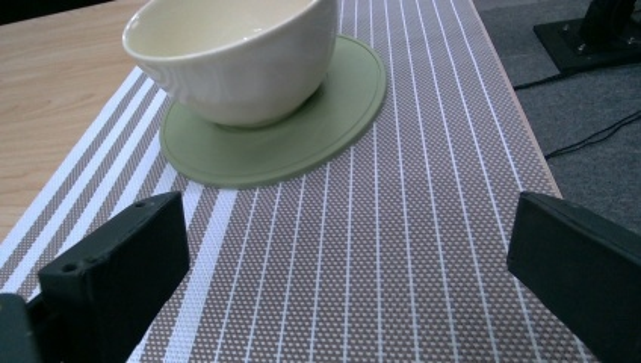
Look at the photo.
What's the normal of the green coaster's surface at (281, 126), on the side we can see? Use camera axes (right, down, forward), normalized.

x=-0.21, y=-0.61, z=-0.76

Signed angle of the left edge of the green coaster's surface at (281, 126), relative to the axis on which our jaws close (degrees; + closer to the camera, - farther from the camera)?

-13

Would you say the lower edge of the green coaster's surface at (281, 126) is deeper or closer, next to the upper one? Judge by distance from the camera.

Closer

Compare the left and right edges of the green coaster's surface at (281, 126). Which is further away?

The left edge

